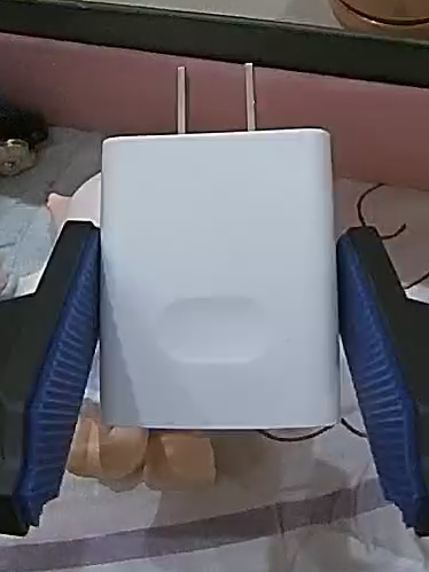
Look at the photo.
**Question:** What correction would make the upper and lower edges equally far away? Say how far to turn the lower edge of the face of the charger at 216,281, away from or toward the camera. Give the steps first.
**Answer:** Normal (right, down, forward): (-0.10, -0.02, -0.99)
Result: Turn it 1 degree away from the camera

